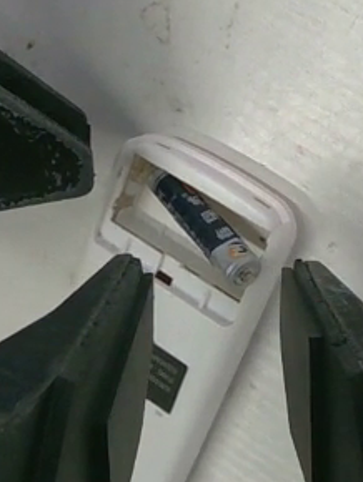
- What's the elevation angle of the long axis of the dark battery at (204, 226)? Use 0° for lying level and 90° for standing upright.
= 15°
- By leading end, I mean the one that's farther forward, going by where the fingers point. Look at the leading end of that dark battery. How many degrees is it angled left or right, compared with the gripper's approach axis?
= 37° left
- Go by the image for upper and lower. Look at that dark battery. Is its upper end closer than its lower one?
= no
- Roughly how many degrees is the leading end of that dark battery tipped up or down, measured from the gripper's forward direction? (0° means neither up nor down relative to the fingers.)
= 0°
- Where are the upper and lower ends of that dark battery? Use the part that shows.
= (157, 173) and (252, 280)
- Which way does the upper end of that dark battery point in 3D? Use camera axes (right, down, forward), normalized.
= [-0.56, -0.66, 0.49]
